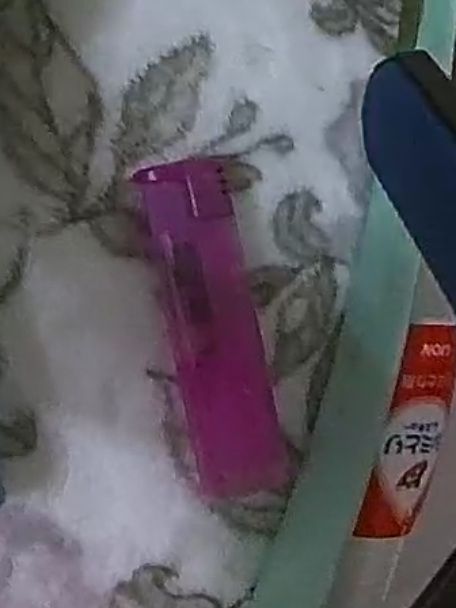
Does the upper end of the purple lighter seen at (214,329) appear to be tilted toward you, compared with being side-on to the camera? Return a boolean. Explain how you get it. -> Ends: upper (177,160); lower (246,496)
Axis, lower to upper (right, down, forward): x=-0.22, y=-0.96, z=-0.15
Result: True
